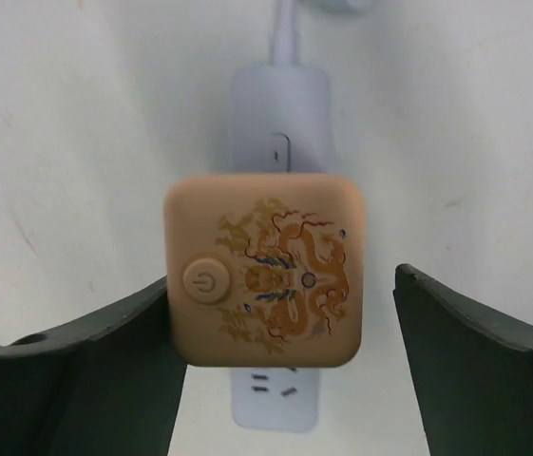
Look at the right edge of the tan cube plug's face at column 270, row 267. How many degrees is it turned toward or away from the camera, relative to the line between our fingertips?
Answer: 3° toward
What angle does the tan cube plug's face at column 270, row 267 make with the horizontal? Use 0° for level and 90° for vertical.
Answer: 6°
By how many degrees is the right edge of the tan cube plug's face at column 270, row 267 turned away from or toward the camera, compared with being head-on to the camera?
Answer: 8° toward
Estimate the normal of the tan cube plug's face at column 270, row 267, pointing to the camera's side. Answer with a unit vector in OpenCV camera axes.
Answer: x=-0.15, y=0.05, z=-0.99
